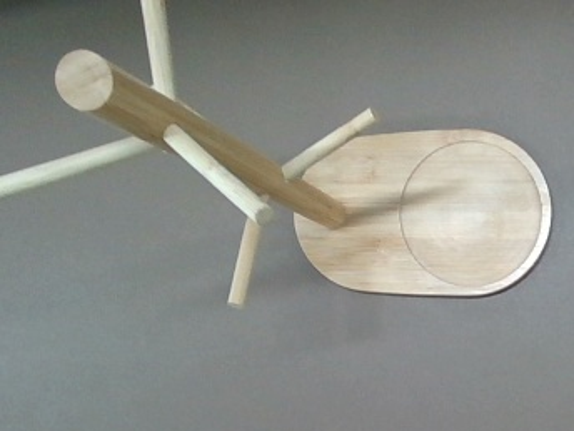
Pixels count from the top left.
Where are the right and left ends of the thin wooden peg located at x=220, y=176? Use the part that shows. x=269, y=220 and x=166, y=129
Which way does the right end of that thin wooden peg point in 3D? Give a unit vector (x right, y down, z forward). (0.58, 0.51, -0.64)
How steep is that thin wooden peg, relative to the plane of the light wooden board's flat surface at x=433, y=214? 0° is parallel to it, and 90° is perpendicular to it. 16°
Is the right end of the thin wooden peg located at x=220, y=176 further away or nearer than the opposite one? Nearer
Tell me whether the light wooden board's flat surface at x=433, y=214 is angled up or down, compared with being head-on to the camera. Up
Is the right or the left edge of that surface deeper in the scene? Left
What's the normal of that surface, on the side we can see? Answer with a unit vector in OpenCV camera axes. (-0.42, -0.12, -0.90)
